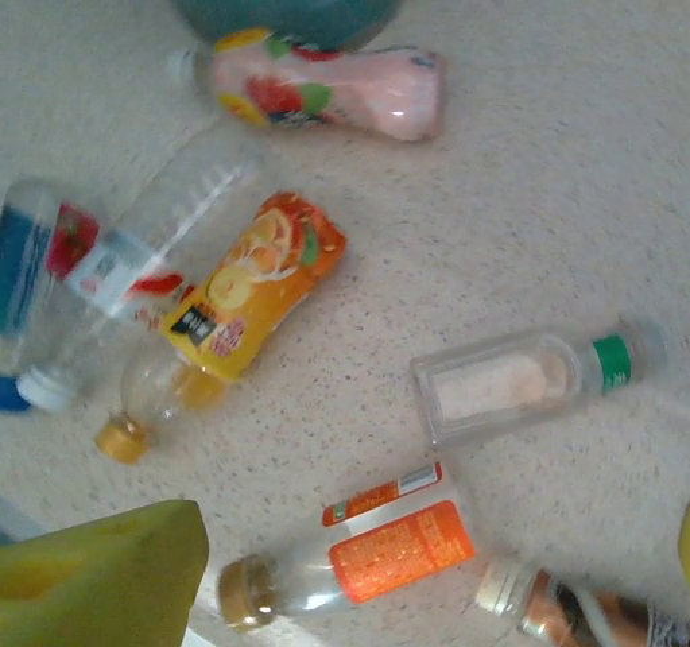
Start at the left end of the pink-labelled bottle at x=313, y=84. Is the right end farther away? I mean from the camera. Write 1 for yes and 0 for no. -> 0
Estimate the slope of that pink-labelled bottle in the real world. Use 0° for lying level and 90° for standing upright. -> 3 degrees
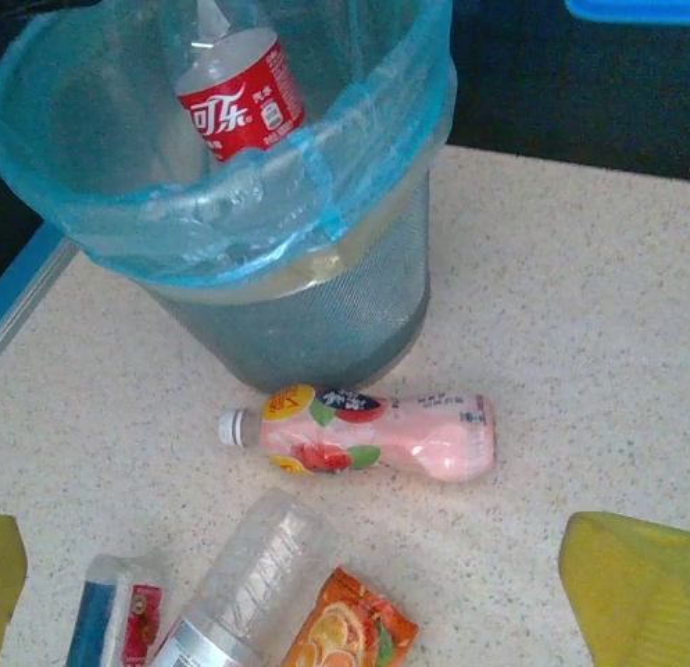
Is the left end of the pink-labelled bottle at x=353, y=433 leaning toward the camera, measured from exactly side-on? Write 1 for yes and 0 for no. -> 0
